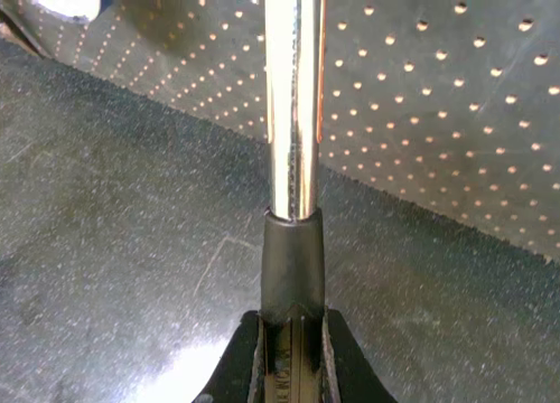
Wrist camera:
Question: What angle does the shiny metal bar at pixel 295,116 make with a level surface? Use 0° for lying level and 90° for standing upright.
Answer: 49°.

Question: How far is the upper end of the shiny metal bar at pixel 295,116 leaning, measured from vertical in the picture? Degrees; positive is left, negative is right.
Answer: 0

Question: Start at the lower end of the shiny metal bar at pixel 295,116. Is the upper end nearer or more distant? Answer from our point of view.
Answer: Nearer.

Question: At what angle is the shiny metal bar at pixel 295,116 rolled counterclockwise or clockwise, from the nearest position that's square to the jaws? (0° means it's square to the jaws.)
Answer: Counterclockwise by 1°.

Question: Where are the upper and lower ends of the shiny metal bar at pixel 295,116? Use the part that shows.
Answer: 295,0 and 295,220

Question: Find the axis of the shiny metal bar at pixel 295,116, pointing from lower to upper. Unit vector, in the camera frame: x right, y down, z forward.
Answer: (-0.02, -0.87, -0.49)

